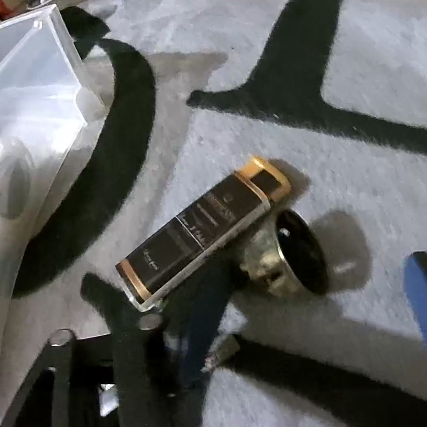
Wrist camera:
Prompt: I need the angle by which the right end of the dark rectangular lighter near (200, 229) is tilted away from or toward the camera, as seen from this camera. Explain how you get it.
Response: Ends: right (277, 166); left (125, 294)
Axis, left to right (right, down, forward): [0.77, -0.62, 0.16]
Result: Away by 6°

